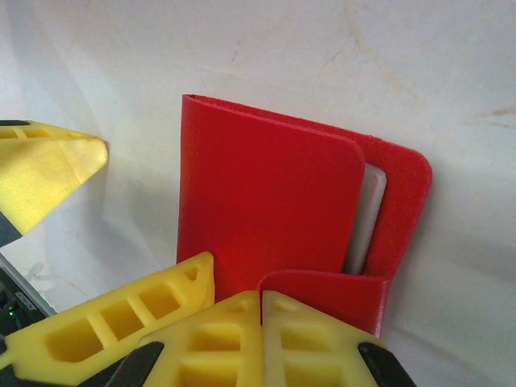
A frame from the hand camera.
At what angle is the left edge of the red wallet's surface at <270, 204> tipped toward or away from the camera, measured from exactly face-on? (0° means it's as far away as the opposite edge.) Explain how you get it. Normal (right, down, forward): x=-0.60, y=0.20, z=-0.77
Result: Away by 36°
